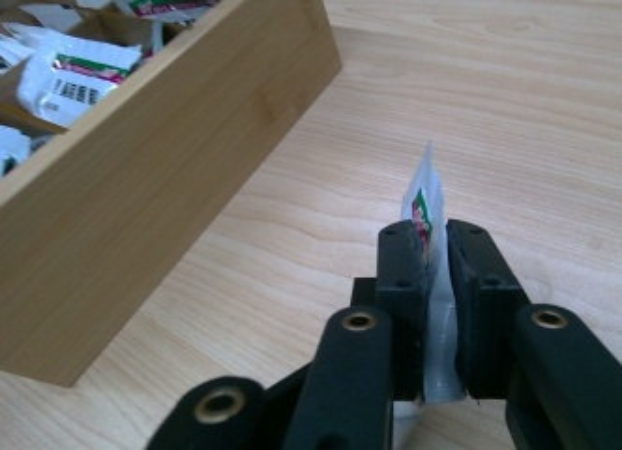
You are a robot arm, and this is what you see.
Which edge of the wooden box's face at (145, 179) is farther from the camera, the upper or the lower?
the lower edge

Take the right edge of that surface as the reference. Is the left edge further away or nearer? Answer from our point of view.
nearer

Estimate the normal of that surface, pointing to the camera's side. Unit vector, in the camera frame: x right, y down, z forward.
x=0.78, y=0.31, z=-0.55

